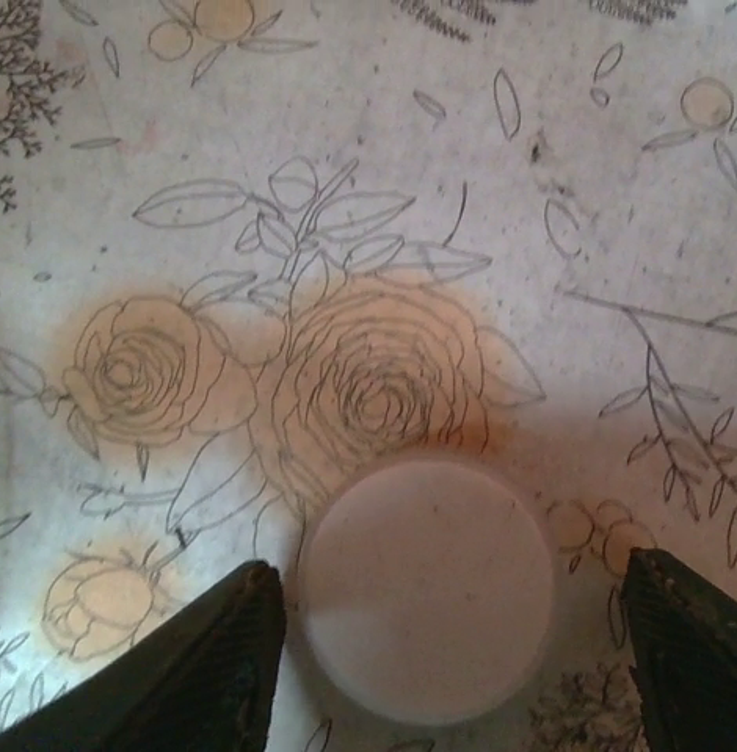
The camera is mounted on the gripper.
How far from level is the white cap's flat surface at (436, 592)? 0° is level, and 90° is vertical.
1°
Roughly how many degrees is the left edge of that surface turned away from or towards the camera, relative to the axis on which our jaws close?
2° away
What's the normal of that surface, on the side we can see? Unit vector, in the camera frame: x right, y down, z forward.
(-0.17, -0.11, -0.98)
